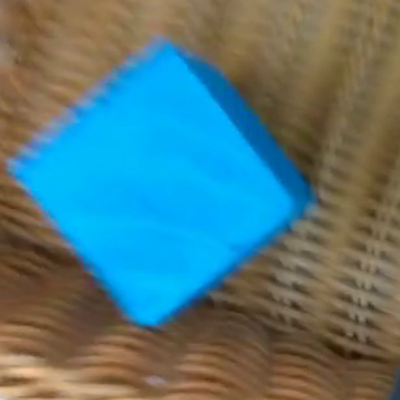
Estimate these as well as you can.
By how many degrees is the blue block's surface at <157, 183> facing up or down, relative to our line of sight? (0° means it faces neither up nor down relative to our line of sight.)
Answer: Down by 2 degrees
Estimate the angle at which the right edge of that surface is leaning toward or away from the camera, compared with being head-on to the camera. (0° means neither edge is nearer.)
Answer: Toward the camera by 17 degrees
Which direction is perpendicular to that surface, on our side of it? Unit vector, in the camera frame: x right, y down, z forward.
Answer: x=-0.25, y=0.06, z=-0.97
